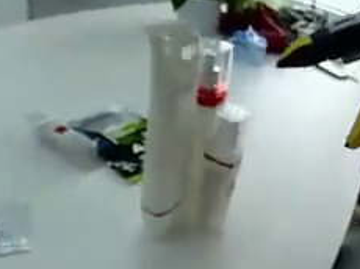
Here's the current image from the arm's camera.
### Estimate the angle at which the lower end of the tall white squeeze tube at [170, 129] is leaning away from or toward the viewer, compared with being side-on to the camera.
away by 32 degrees

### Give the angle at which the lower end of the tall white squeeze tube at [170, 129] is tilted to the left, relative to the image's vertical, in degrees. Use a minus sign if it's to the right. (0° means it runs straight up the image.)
5

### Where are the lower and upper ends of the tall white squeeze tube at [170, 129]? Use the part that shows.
[156, 237] and [177, 22]

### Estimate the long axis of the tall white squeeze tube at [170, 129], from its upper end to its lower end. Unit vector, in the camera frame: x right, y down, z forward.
[-0.11, 0.87, 0.48]

